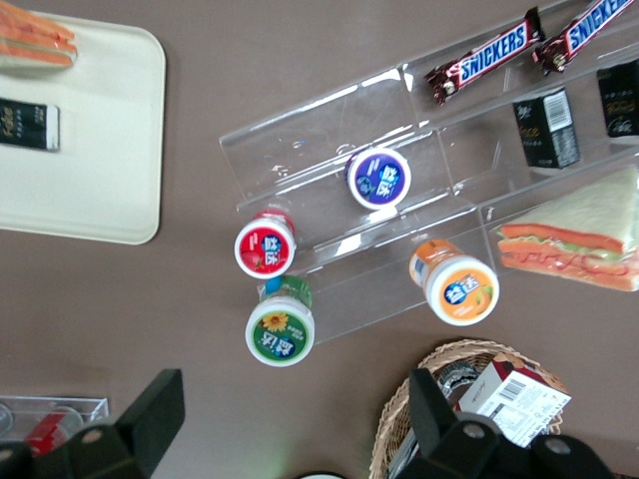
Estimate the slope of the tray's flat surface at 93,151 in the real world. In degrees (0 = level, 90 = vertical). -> 0°
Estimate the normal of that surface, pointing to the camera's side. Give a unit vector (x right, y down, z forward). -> x=0.02, y=0.22, z=-0.98
